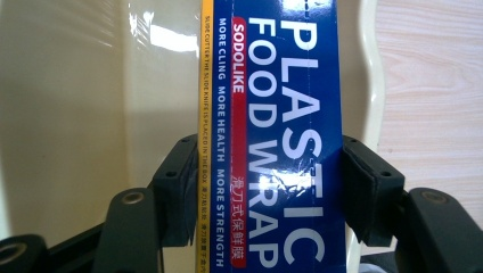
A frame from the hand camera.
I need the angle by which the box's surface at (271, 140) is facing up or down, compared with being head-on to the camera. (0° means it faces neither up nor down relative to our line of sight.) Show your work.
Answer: Normal (right, down, forward): x=0.09, y=-0.10, z=-0.99
Result: Up by 5 deg.
